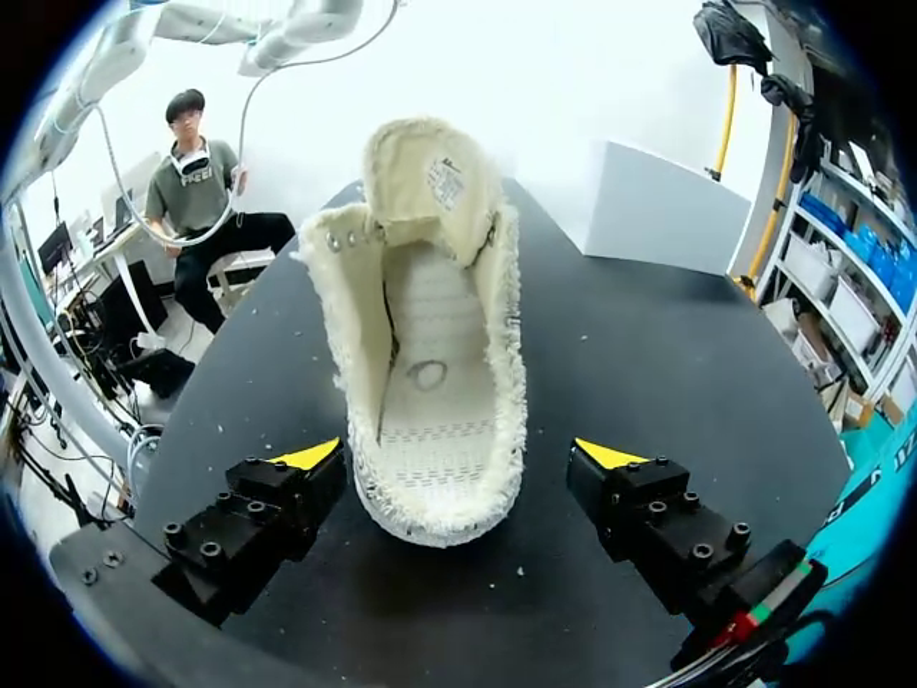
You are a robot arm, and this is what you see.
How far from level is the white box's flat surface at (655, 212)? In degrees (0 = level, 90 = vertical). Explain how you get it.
Normal (right, down, forward): (0.05, 0.70, -0.71)
Up: (0.04, -0.72, -0.69)
Result: 89°
